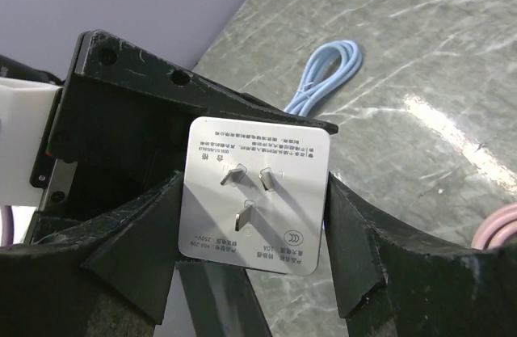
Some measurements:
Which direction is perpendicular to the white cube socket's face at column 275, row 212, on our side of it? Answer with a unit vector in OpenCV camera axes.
(-0.18, 0.03, -0.98)
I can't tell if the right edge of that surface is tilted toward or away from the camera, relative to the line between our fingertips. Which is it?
Toward
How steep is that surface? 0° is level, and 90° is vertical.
35°
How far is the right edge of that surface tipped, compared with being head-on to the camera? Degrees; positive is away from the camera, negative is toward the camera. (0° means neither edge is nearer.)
-8
